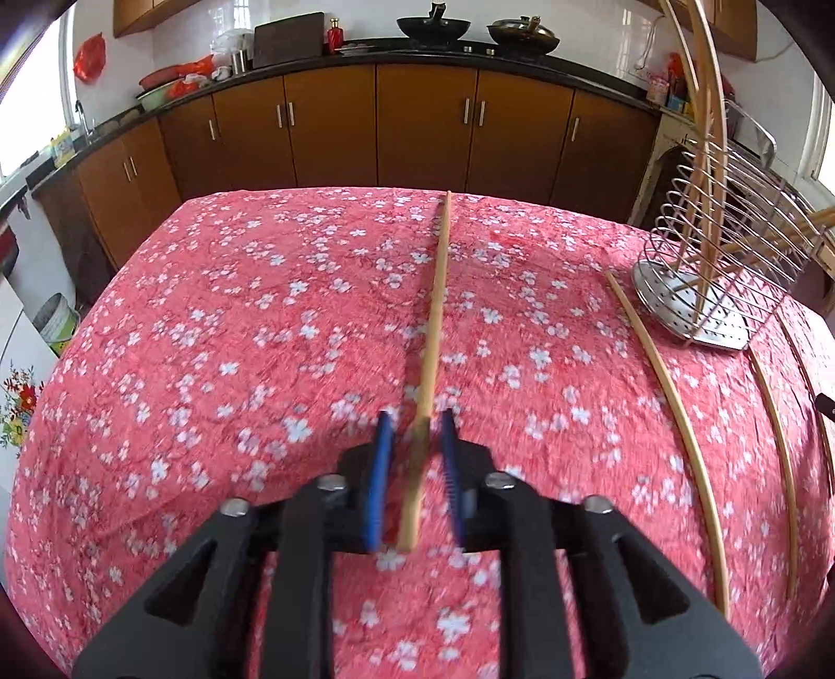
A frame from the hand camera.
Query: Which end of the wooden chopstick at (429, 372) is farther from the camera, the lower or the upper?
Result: The upper end.
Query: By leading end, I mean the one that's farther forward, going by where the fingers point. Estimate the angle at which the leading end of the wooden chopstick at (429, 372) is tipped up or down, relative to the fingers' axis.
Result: Up by 36°.
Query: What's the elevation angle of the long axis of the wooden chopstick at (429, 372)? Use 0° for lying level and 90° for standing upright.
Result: 0°.
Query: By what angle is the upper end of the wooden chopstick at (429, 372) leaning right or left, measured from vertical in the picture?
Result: Right by 7°.
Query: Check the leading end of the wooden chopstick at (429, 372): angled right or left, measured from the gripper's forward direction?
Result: Right.
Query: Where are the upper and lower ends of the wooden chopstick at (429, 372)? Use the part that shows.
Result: (449, 191) and (405, 551)
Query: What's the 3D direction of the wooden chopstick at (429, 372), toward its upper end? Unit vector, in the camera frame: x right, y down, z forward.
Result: x=0.12, y=-0.78, z=0.62
